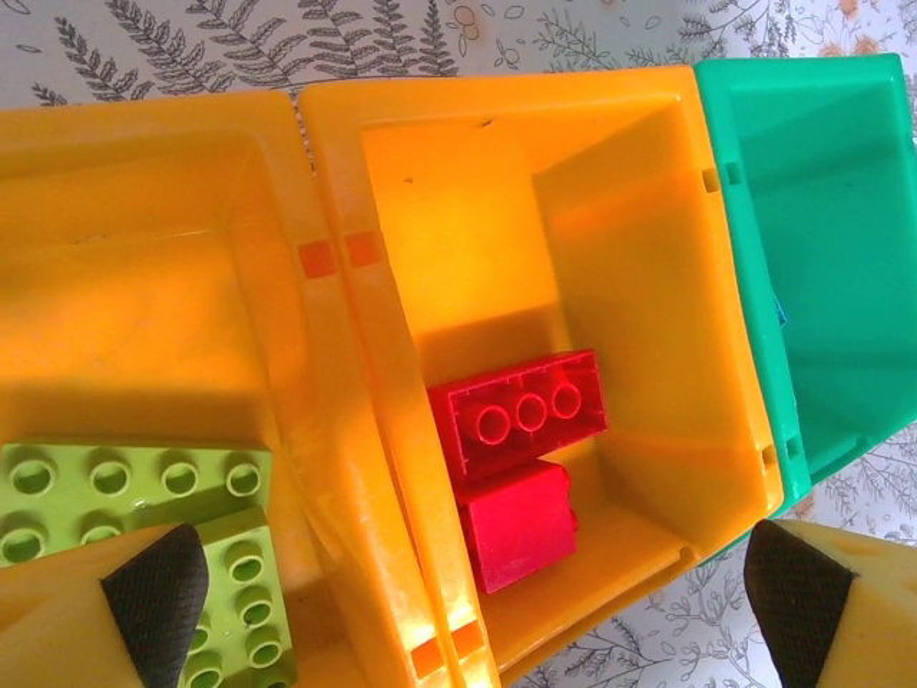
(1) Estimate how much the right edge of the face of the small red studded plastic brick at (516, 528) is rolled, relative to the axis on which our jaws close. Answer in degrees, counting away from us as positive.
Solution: 29
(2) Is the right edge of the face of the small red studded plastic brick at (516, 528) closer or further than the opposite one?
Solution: further
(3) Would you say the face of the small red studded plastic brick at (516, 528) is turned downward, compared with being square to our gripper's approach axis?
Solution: no
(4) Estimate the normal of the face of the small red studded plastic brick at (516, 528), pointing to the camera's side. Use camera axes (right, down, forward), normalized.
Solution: [0.46, -0.02, -0.89]
